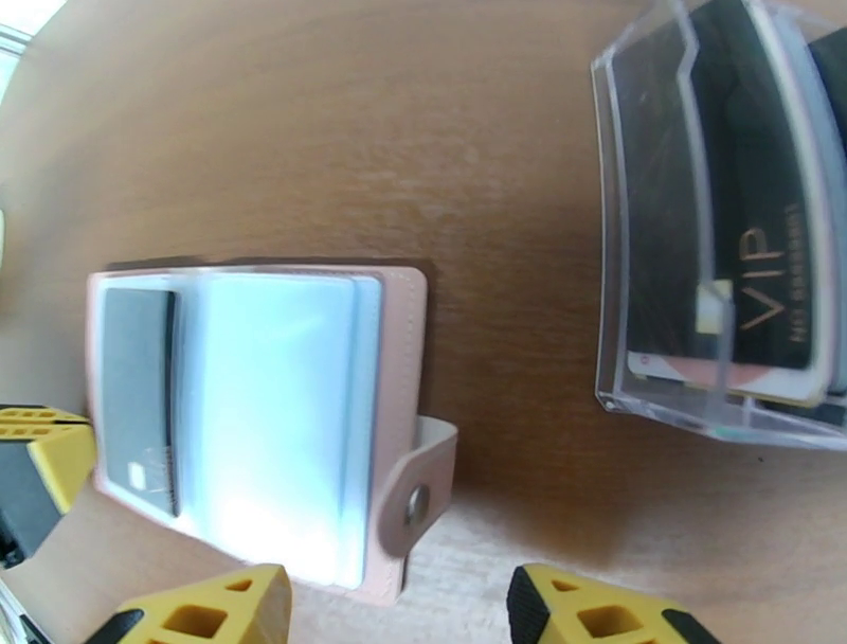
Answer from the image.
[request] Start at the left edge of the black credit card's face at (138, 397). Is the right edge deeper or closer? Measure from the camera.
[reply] Closer.
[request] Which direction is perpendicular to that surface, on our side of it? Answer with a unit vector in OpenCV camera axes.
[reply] (-0.26, -0.03, -0.96)
